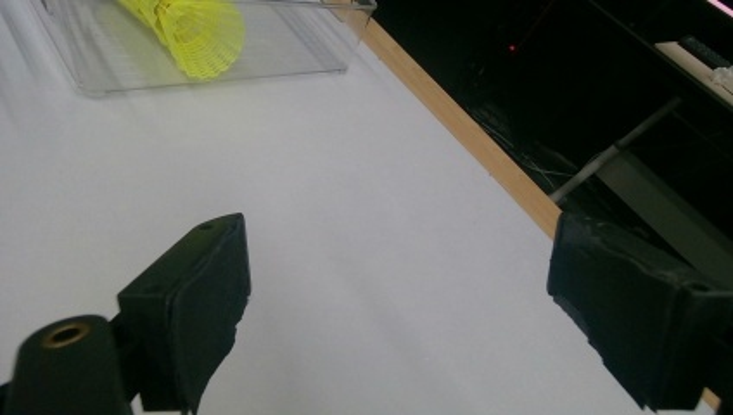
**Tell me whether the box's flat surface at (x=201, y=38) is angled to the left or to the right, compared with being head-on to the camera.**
right

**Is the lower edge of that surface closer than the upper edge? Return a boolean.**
false

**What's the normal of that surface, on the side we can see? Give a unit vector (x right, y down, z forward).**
x=0.53, y=0.81, z=-0.23

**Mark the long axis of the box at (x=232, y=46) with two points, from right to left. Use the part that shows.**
(x=377, y=38) and (x=51, y=56)

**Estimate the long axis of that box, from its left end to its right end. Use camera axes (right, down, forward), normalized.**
x=0.73, y=-0.31, z=0.61

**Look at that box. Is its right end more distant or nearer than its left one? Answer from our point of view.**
more distant

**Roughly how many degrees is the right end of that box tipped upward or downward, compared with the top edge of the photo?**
3° up

